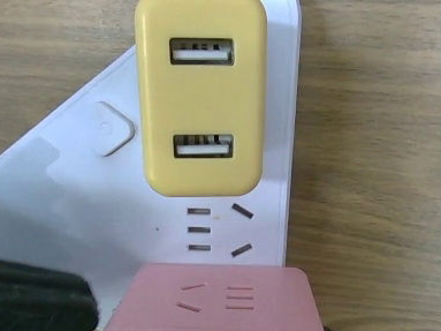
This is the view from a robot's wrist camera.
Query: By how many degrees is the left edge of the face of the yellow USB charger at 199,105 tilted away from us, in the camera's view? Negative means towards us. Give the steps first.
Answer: Normal (right, down, forward): [0.00, 0.19, -0.98]
Result: 3
